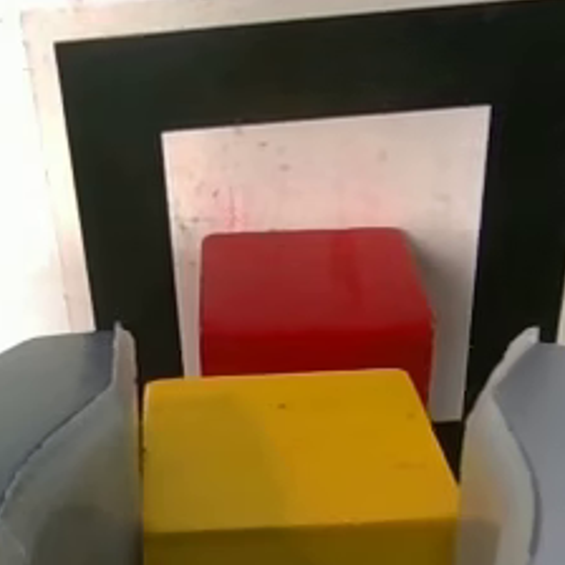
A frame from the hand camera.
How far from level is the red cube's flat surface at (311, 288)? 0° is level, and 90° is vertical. 87 degrees.
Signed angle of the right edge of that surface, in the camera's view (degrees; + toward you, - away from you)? -1
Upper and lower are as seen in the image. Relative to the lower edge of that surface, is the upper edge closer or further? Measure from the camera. Further.
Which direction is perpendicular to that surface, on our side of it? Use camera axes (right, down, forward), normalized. x=-0.01, y=-0.88, z=-0.48
